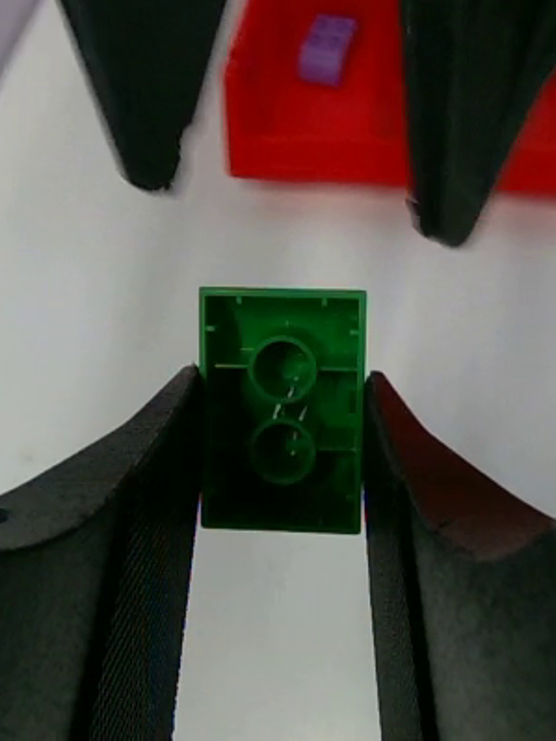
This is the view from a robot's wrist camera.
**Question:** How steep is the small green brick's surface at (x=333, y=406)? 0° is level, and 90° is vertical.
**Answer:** 30 deg

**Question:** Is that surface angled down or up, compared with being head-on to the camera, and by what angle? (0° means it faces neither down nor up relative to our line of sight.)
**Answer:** 11 deg down

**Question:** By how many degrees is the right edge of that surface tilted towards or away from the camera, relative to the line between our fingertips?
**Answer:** 4 deg towards

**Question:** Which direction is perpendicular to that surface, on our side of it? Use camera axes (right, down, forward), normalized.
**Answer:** x=-0.13, y=0.14, z=-0.98

